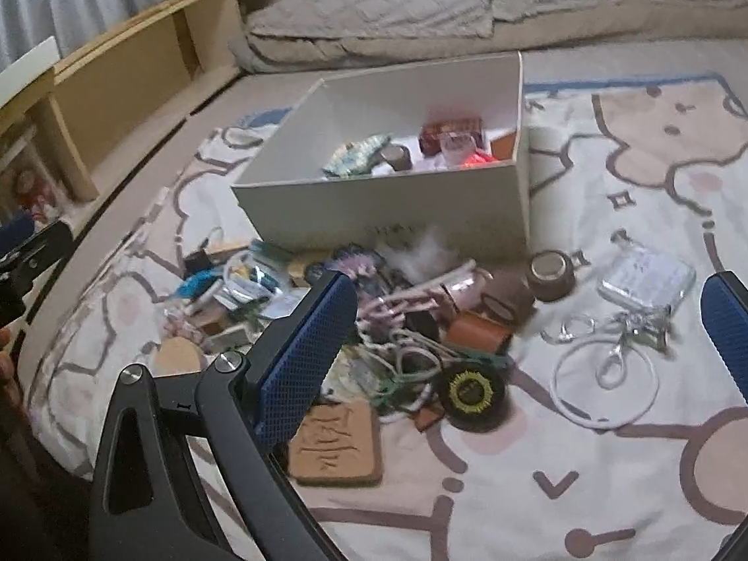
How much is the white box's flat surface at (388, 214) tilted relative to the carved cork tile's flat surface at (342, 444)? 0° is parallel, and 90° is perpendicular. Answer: 90 degrees
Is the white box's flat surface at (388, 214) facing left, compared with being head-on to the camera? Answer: yep
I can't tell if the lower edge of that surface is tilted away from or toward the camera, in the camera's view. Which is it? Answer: away
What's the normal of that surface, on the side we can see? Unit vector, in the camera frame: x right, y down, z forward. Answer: (-0.26, 0.78, -0.57)
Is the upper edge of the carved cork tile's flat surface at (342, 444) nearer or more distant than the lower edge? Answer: more distant
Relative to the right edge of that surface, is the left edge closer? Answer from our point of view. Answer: nope
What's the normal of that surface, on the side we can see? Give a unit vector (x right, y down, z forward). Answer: (-0.39, -0.62, -0.68)
